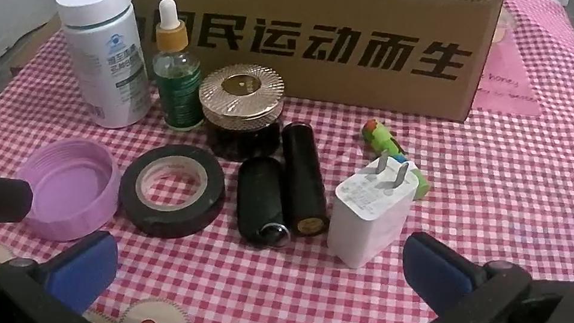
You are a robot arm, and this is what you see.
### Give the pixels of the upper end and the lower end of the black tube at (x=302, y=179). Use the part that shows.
(x=295, y=123) and (x=309, y=236)

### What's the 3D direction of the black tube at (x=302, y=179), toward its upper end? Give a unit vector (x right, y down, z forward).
[-0.08, -0.77, 0.63]

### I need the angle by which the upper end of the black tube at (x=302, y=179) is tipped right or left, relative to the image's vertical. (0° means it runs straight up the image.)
Left by 7 degrees.

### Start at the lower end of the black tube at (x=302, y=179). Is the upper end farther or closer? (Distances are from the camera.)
Farther.

